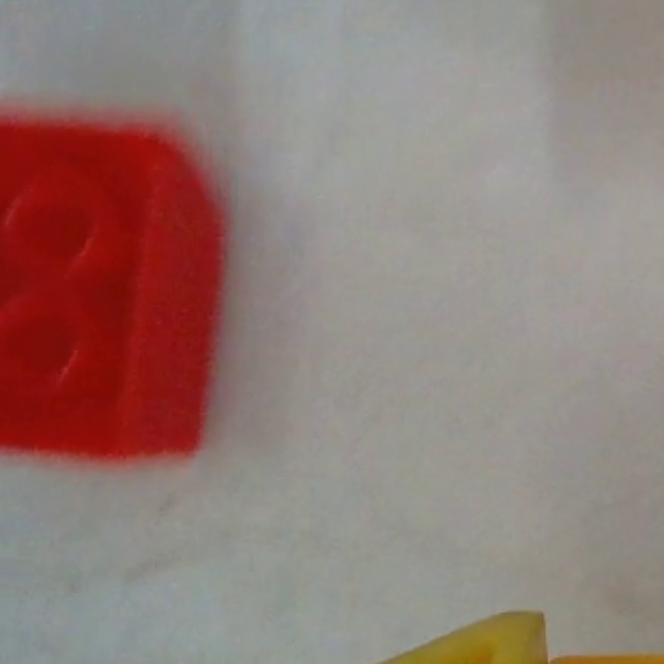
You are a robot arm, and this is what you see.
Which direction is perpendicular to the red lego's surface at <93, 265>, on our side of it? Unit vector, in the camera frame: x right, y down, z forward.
x=-0.38, y=-0.07, z=-0.92

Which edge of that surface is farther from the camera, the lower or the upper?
Upper

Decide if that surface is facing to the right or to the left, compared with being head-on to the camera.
Left

